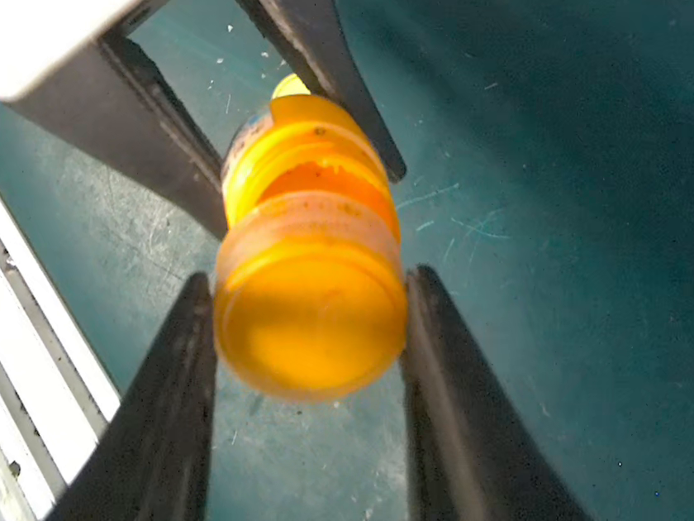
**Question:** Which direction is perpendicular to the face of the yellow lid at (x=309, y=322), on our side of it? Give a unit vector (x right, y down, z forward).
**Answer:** (0.09, 0.56, -0.83)

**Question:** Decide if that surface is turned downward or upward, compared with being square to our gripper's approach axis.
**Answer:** up

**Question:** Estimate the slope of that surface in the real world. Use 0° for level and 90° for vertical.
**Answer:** 27°

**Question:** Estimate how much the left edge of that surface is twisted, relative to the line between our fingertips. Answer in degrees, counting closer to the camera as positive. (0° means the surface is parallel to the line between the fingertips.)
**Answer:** 1

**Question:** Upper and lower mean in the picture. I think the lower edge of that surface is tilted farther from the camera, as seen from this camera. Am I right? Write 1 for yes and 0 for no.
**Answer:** 1

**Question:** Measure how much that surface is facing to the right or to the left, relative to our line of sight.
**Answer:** right by 2°

